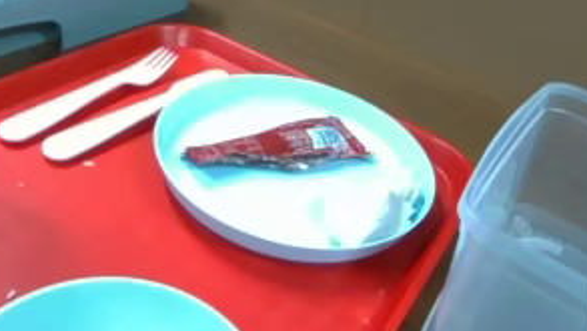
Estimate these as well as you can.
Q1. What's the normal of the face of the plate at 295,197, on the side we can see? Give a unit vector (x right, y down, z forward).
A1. x=0.18, y=-0.78, z=-0.61

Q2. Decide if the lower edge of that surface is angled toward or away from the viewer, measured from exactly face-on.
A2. toward the viewer

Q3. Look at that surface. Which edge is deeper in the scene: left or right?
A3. the right edge

